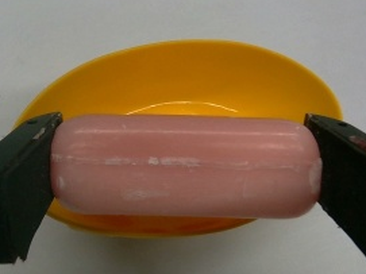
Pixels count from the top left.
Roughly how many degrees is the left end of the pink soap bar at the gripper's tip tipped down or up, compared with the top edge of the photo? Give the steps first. Ends: left (x=50, y=165); right (x=321, y=171)
Result: 1 degree up.
